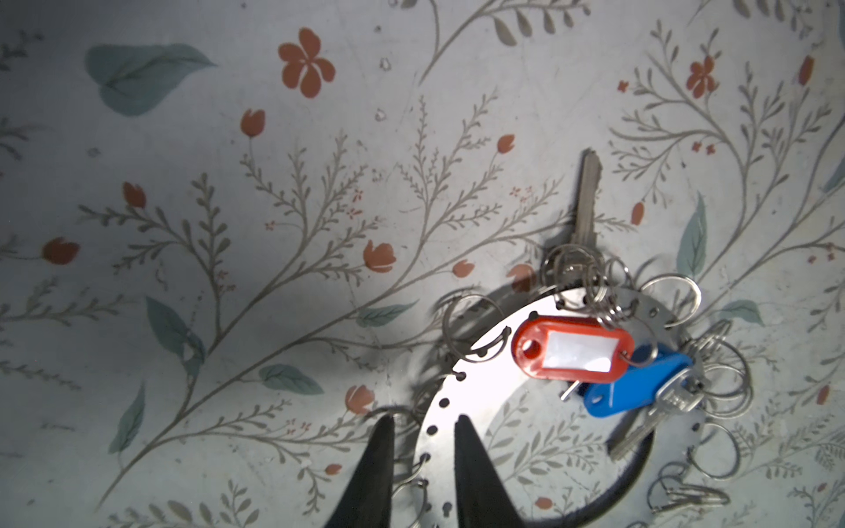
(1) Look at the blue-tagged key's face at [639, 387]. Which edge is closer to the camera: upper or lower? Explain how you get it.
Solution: Normal (right, down, forward): [0.15, 0.32, -0.94]
Result: Upper
